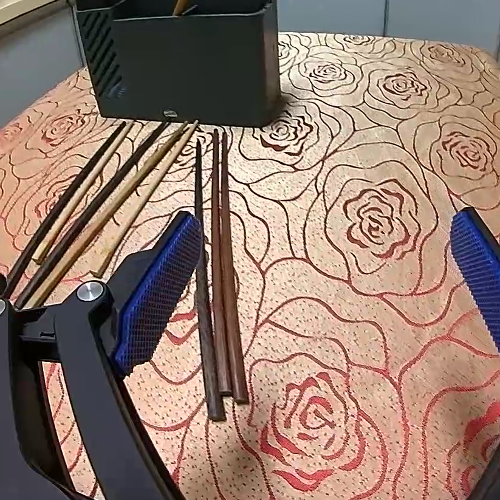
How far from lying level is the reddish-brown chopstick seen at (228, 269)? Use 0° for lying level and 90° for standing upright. 0°.
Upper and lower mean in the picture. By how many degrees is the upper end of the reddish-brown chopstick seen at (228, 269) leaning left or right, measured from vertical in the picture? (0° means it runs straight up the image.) Left by 4°.
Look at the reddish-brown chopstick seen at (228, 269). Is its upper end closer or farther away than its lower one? Farther away.
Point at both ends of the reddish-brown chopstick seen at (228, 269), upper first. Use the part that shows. (224, 132) and (242, 403)
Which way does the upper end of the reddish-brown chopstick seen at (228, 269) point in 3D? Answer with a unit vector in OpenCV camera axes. x=-0.07, y=-0.75, z=0.66
